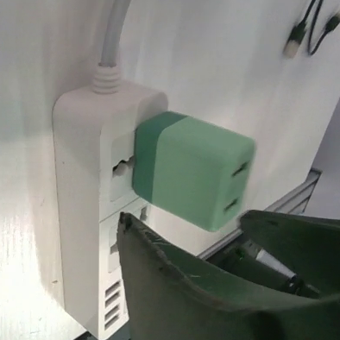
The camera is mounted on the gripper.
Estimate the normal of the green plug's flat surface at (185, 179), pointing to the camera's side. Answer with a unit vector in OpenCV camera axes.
[-0.52, 0.35, -0.78]
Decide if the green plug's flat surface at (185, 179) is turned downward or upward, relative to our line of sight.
down
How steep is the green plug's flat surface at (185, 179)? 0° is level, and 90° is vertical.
87°
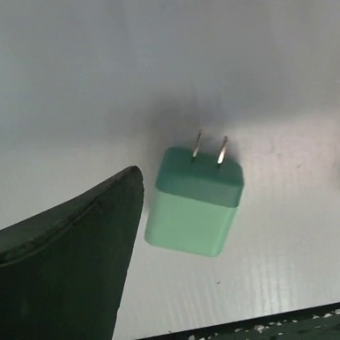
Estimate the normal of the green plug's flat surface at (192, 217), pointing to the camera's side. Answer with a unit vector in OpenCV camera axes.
[-0.13, 0.42, -0.90]
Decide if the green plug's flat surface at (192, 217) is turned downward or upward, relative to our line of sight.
down
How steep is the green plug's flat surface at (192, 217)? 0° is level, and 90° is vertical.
3°
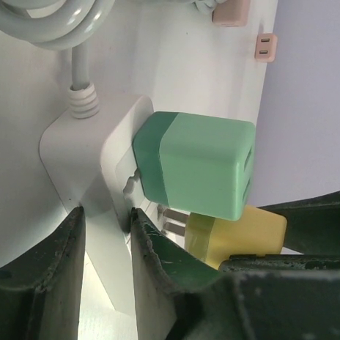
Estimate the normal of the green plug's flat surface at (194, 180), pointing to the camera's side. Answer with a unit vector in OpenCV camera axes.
[-0.33, 0.63, -0.70]
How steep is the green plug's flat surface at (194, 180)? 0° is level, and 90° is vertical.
88°
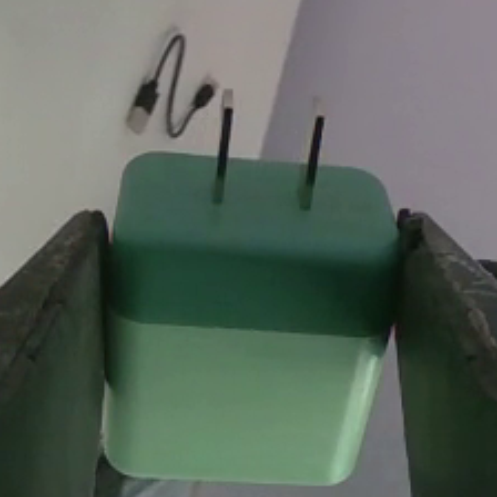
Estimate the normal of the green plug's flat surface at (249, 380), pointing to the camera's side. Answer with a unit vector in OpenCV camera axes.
[0.05, 0.60, -0.80]
